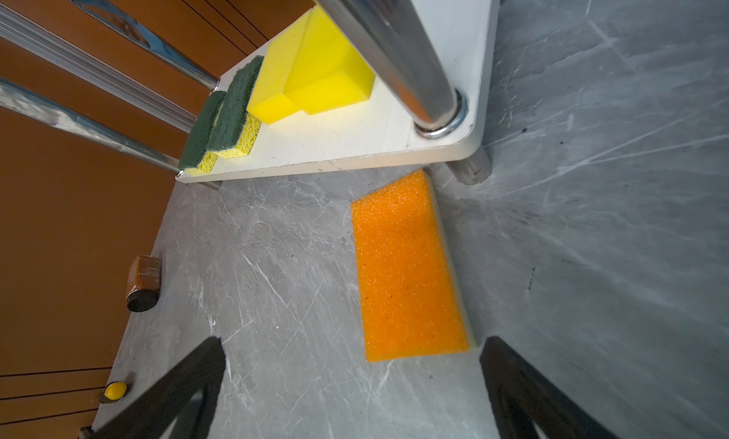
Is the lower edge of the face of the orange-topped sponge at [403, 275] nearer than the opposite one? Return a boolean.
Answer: True
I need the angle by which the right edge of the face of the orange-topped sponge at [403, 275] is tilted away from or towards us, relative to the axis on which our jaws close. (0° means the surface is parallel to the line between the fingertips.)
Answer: Towards us by 38°
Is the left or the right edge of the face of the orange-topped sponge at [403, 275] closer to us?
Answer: The right edge
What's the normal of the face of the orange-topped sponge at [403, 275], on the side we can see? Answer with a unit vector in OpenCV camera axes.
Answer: [-0.59, -0.29, -0.76]
